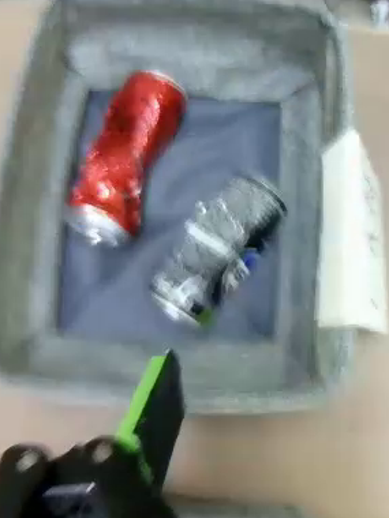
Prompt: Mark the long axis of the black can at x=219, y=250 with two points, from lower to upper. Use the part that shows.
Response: x=170, y=317 and x=268, y=184

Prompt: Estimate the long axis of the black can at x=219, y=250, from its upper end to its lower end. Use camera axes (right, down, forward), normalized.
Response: [-0.59, 0.80, 0.01]

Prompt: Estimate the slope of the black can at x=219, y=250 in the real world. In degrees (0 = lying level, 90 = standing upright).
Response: 11 degrees.

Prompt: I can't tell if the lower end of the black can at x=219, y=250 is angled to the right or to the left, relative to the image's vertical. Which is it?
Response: To the left.

